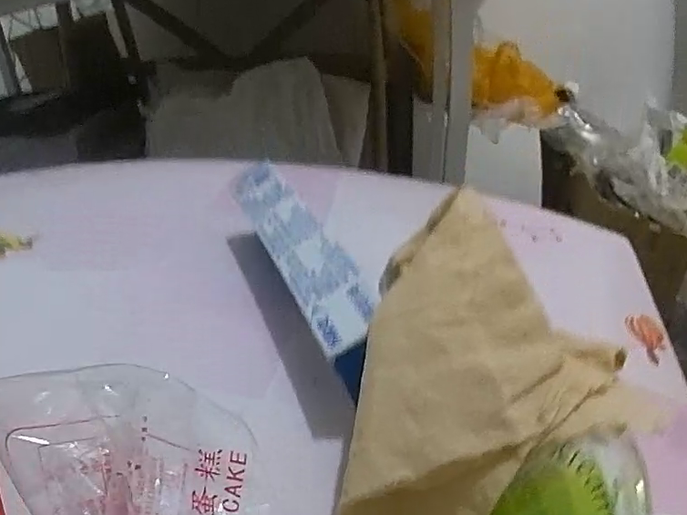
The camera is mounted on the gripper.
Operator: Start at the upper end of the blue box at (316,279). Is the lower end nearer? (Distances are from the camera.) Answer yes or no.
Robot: Yes.
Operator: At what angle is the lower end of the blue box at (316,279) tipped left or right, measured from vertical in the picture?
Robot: Right by 28 degrees.
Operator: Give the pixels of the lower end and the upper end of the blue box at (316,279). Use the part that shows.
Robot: (373,398) and (251,165)
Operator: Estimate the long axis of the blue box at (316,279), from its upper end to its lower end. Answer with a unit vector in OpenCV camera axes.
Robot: [0.30, 0.50, -0.81]
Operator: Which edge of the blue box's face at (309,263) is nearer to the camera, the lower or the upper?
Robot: The lower edge.
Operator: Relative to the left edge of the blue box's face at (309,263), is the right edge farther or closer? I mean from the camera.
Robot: Closer.
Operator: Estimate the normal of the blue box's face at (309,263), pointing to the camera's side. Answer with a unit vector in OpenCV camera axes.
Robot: [-0.44, -0.69, -0.57]
